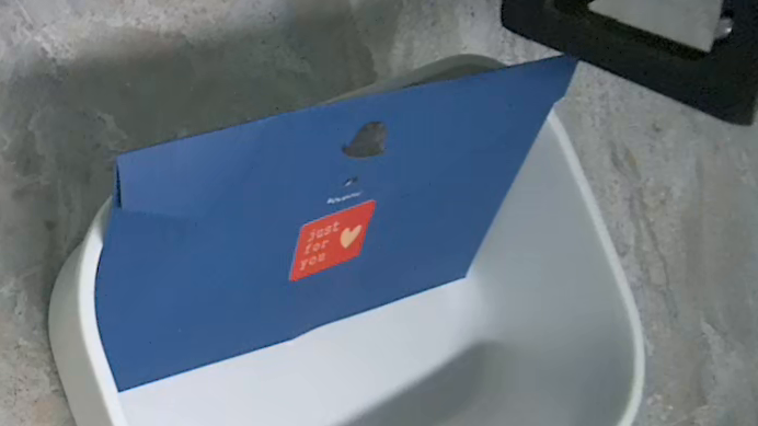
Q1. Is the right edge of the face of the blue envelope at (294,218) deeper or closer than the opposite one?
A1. deeper

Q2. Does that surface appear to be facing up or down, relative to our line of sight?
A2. down

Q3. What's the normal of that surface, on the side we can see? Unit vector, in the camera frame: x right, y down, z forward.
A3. x=0.68, y=0.54, z=-0.50

